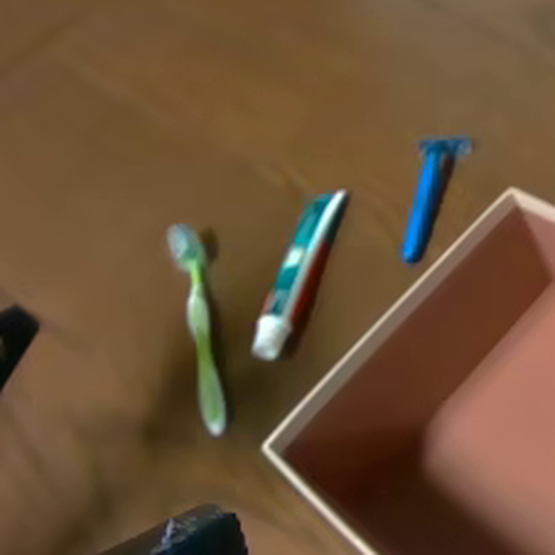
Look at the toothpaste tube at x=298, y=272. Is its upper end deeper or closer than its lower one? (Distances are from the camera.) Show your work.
Ends: upper x=333, y=186; lower x=263, y=359
Axis, lower to upper (right, down, forward): (0.31, -0.79, 0.53)
Result: deeper
